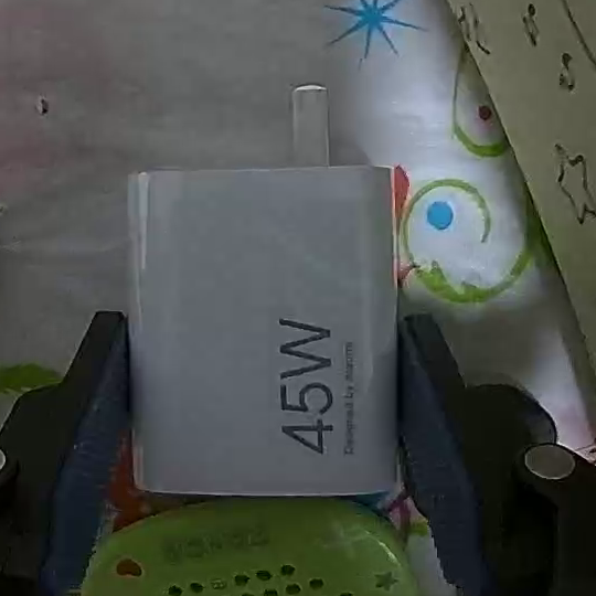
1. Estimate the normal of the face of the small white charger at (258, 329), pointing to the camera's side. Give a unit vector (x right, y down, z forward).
x=-0.01, y=-0.01, z=-1.00
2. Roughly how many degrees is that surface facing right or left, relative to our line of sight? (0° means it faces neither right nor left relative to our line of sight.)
Left by 4 degrees
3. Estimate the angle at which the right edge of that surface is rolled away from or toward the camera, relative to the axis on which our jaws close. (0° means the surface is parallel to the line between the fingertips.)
Toward the camera by 4 degrees
